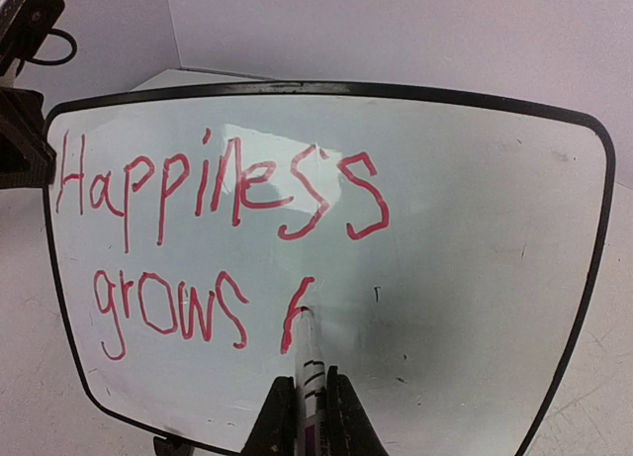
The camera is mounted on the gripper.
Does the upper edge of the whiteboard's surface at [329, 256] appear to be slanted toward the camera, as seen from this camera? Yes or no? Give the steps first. Normal (right, down, forward): x=-0.14, y=0.22, z=-0.96
Result: yes
